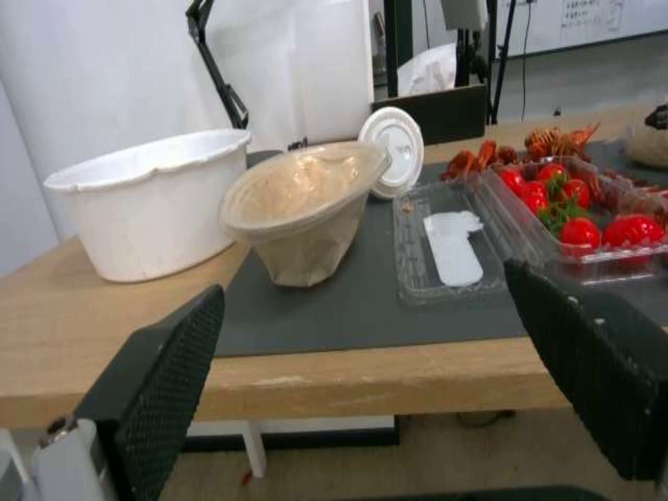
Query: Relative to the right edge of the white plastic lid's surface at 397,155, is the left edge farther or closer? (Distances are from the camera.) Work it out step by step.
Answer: Normal (right, down, forward): (0.10, 0.05, -0.99)
Result: Closer.
